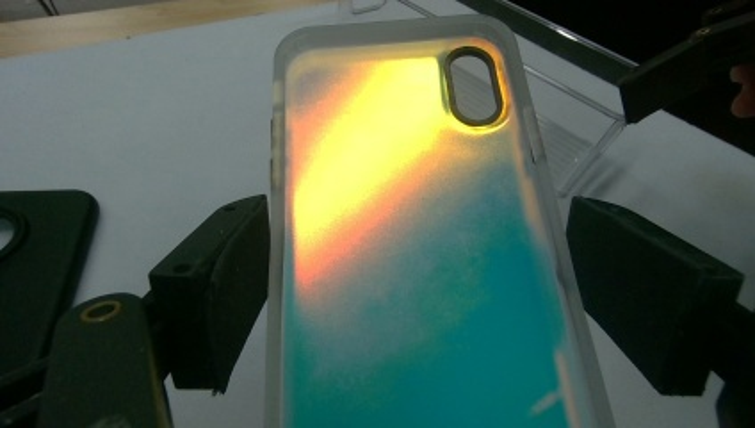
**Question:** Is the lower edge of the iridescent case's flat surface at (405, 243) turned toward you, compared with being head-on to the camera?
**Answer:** Yes.

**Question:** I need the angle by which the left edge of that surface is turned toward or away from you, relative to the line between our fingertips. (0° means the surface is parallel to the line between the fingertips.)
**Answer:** 1° away.

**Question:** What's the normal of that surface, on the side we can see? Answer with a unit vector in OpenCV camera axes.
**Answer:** x=-0.02, y=-0.35, z=-0.93

